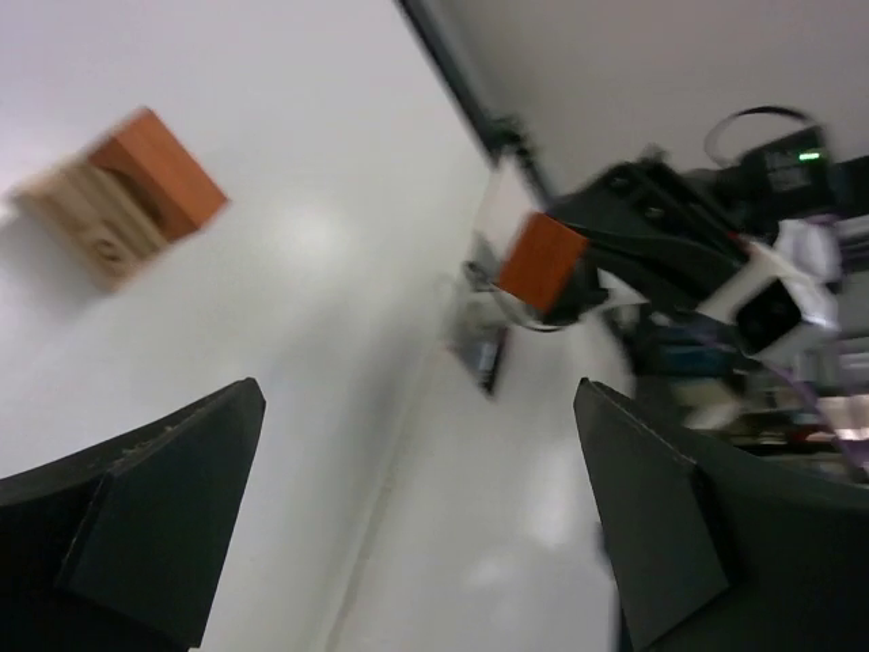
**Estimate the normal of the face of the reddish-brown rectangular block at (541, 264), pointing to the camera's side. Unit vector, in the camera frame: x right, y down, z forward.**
(-0.09, 0.12, -0.99)

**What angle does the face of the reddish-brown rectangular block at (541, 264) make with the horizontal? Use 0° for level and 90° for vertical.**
62°

